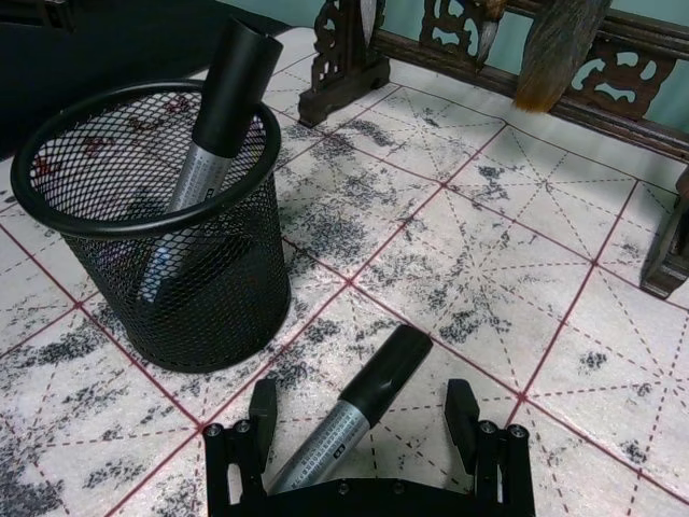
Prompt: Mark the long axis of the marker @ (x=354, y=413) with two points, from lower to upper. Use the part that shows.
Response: (x=280, y=504) and (x=419, y=331)

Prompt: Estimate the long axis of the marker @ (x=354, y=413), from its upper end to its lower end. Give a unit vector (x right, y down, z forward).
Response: (-0.63, 0.61, -0.47)

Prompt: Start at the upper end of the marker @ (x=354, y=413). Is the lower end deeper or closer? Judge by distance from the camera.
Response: closer

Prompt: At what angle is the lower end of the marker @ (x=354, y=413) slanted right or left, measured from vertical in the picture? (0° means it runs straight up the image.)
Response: left by 39 degrees

